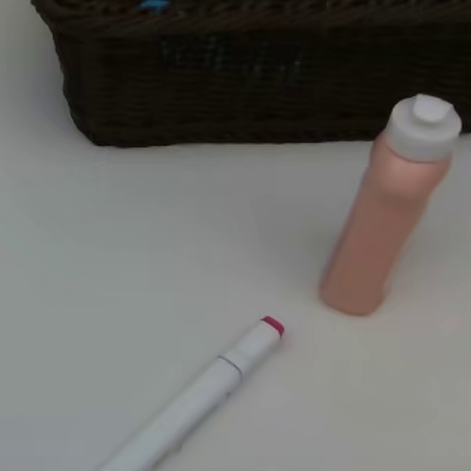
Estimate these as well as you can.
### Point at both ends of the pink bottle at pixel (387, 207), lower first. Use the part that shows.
(338, 310) and (439, 98)

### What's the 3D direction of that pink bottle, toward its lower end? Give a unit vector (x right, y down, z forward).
[-0.24, 0.76, 0.60]

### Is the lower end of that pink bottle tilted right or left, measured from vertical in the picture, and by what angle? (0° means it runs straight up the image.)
25° left

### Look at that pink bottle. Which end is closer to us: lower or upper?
the upper end

